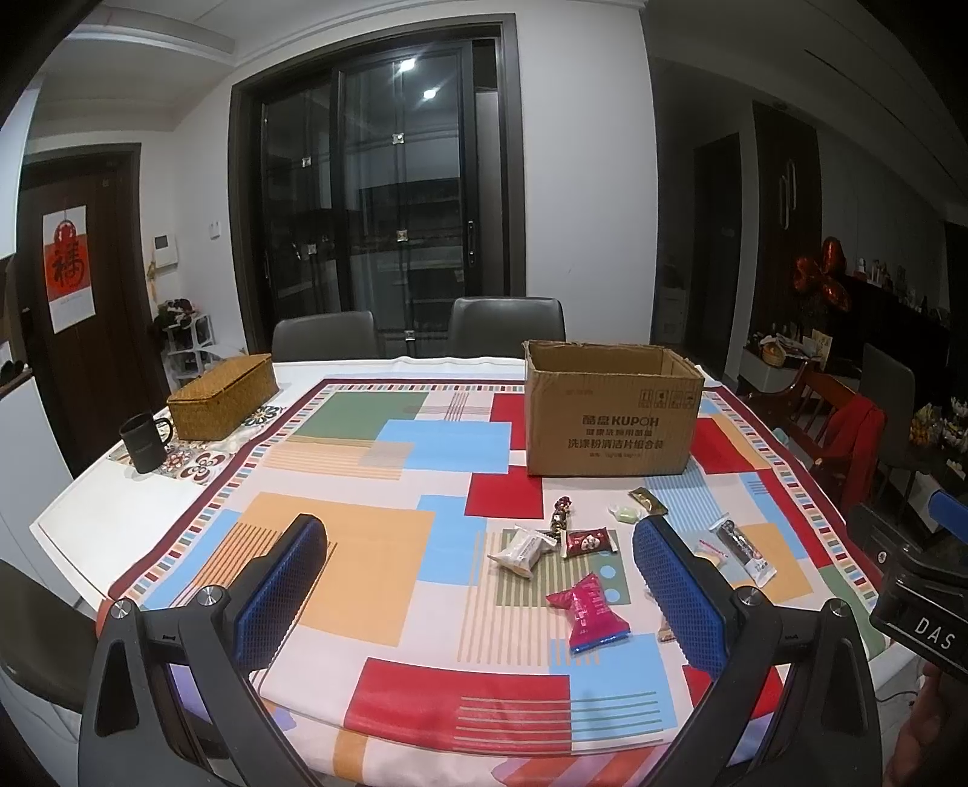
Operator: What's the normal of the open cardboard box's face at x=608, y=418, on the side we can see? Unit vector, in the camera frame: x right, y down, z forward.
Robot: (-0.08, 0.40, -0.91)
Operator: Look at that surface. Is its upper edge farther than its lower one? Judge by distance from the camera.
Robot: no
